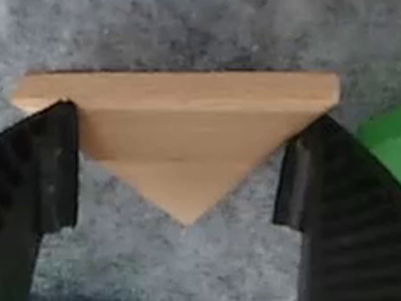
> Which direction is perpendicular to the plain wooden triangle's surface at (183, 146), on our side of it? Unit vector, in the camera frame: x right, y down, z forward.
x=-0.05, y=0.69, z=-0.72
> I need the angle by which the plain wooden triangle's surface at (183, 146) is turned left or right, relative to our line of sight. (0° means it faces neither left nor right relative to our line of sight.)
left by 5 degrees
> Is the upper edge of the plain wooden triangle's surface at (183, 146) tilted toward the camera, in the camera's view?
yes
